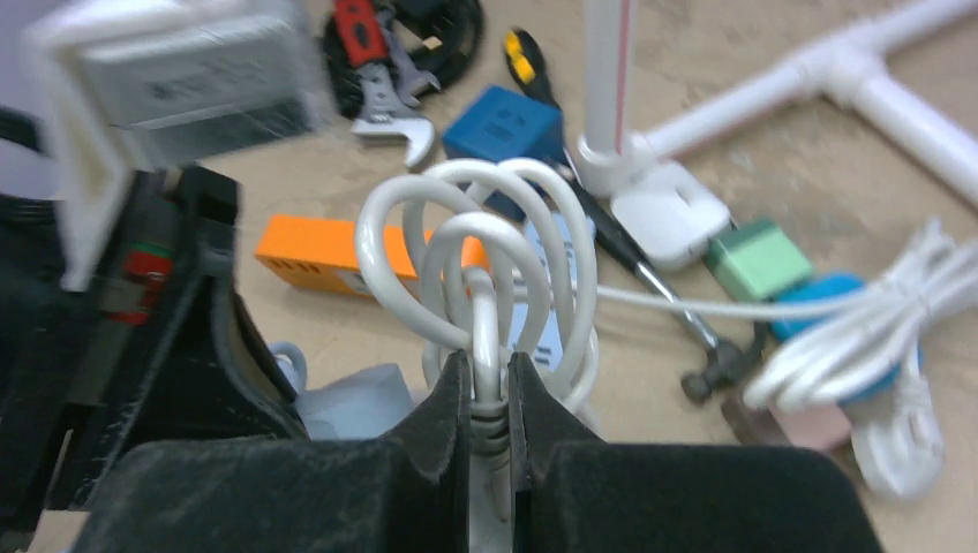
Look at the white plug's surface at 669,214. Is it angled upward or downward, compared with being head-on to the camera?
Upward
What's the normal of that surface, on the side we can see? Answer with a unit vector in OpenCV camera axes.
(-0.39, -0.46, -0.80)
